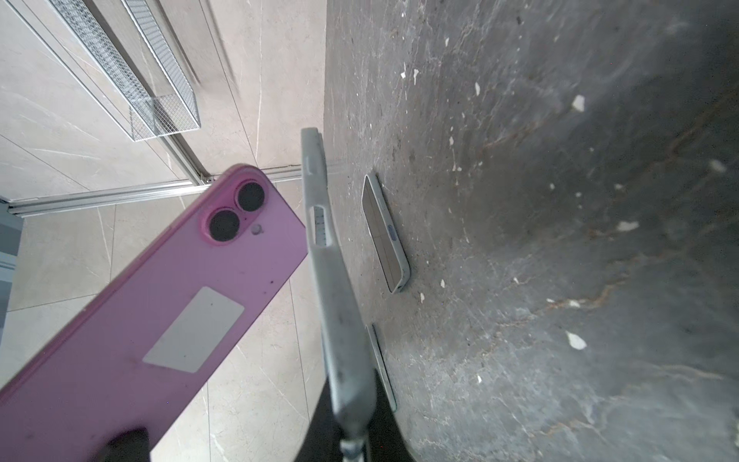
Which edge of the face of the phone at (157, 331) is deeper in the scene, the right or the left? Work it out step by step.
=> Normal (right, down, forward): [0.73, 0.25, -0.64]
Result: Right
